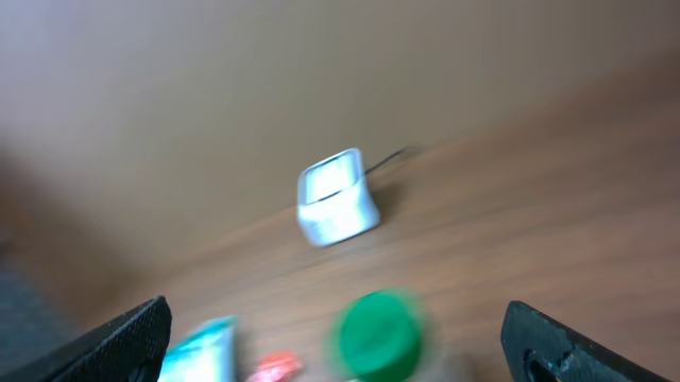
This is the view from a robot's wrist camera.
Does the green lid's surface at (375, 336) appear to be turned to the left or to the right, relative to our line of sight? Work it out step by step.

Normal (right, down, forward): [-0.51, -0.78, -0.36]
Result: left

